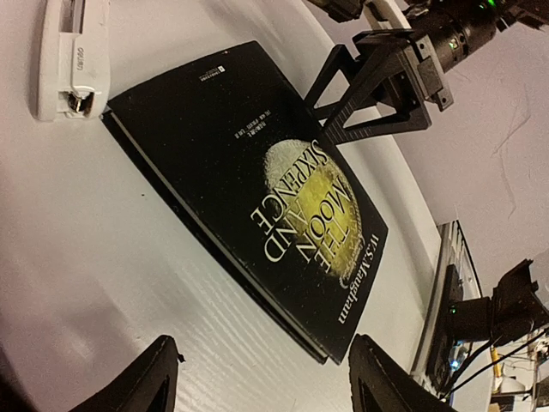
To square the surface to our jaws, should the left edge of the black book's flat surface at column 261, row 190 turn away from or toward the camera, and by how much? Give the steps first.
Normal (right, down, forward): [0.62, -0.29, -0.73]
Line between the fingertips: [1.00, 0.00, 0.02]
Result: turn it 37 degrees away from the camera

